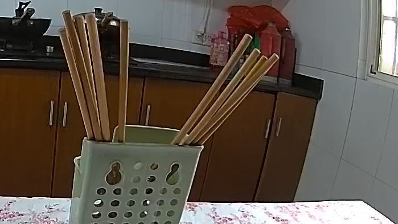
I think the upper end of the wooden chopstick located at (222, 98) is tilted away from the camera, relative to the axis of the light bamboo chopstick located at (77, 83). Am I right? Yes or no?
Yes.
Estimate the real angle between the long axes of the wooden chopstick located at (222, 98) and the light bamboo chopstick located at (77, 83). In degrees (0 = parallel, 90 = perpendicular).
43°.
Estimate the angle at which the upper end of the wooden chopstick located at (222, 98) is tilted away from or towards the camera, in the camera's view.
8° towards the camera.
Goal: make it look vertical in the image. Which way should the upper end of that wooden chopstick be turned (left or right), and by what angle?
Turn it 38° left.
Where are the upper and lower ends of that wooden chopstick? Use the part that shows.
(258, 50) and (184, 146)
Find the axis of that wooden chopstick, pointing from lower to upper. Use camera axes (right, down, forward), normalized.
[0.63, -0.75, -0.20]
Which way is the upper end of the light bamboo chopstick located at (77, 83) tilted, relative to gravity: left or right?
Left.
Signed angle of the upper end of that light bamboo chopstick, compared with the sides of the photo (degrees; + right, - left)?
-15
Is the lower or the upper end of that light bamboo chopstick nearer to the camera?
The upper end.
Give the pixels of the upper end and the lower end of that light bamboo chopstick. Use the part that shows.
(62, 28) and (91, 139)
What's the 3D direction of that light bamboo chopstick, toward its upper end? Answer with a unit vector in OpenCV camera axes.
[0.00, -0.83, -0.56]
